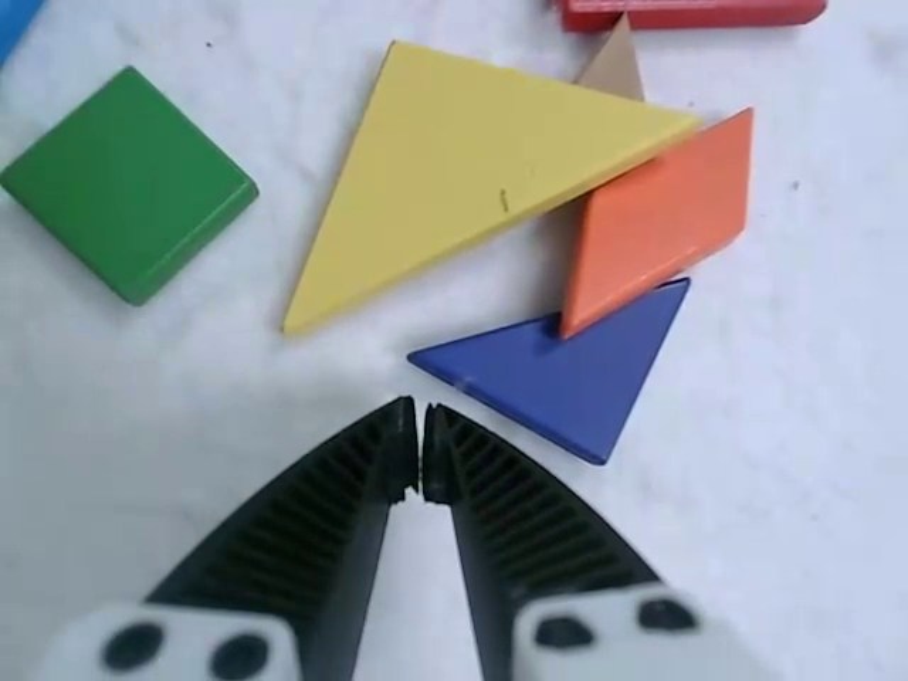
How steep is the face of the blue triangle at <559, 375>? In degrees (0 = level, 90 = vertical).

0 degrees

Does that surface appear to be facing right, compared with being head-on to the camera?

yes

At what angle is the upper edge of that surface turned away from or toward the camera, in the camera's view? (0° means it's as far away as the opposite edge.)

3 degrees away

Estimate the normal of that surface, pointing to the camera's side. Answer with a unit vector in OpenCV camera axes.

x=0.16, y=-0.10, z=-0.98

